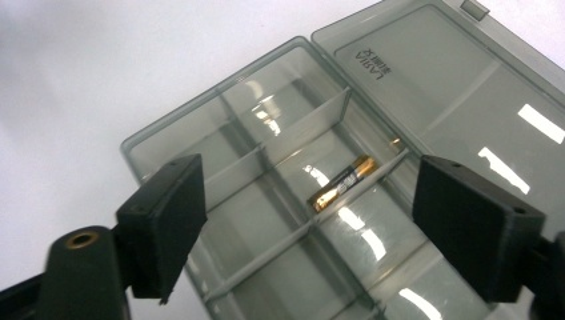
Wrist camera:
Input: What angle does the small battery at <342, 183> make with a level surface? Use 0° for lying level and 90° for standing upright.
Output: 6 deg
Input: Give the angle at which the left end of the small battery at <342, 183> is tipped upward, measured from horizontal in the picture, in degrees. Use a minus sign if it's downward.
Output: -39
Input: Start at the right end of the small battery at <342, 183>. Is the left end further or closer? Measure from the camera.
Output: closer
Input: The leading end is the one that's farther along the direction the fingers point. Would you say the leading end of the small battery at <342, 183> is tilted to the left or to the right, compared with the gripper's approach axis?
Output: to the right
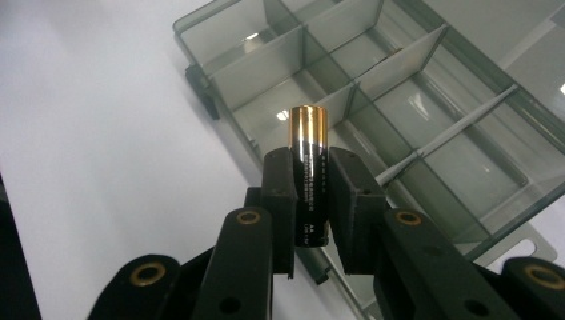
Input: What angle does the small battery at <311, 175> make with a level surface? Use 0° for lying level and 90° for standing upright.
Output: 8 deg
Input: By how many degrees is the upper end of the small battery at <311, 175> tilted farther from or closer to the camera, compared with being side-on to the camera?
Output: farther from the camera by 8 deg
